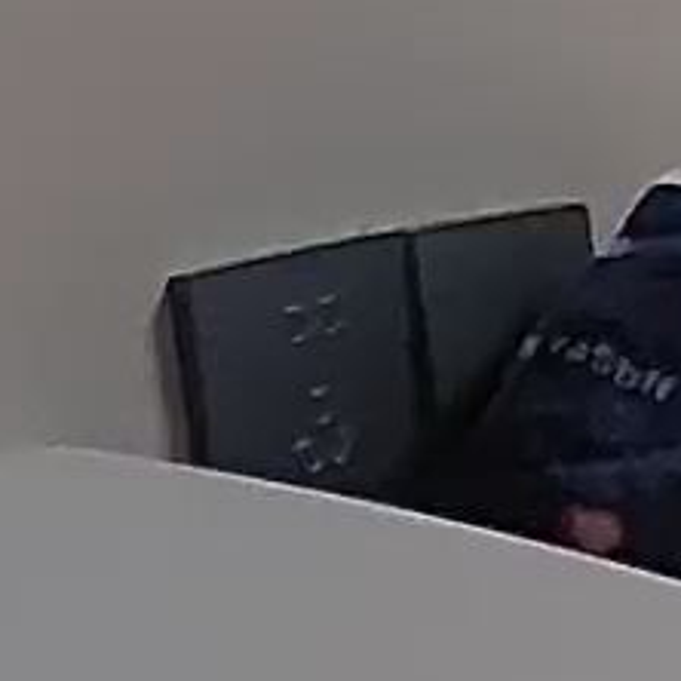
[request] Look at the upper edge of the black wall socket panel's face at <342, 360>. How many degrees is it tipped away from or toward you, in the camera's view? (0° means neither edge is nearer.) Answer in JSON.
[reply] {"direction": "toward", "degrees": 4}
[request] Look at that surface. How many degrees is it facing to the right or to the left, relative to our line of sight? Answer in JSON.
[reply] {"direction": "right", "degrees": 42}
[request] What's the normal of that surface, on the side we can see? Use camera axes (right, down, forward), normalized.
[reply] (0.67, 0.04, -0.74)
